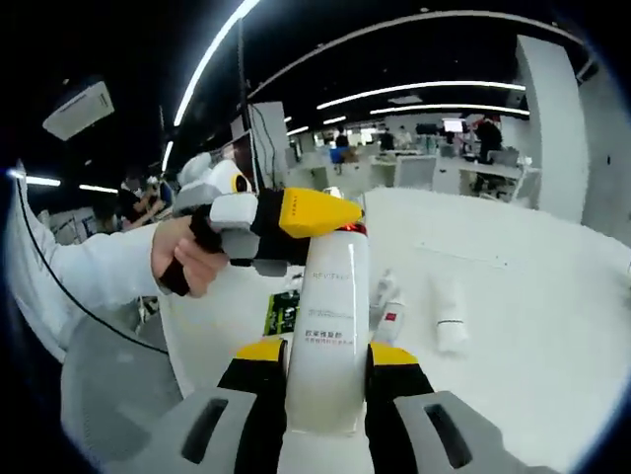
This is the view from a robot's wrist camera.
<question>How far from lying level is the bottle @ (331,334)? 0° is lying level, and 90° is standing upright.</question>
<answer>28 degrees</answer>
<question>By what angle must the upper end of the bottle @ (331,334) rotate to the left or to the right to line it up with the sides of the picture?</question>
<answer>turn it 6 degrees left</answer>
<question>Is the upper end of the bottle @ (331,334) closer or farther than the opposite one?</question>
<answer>farther</answer>
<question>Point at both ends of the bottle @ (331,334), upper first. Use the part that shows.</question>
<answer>(340,230) and (320,434)</answer>
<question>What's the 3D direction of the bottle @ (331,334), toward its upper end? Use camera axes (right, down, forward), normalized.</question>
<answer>[0.13, -0.81, 0.58]</answer>
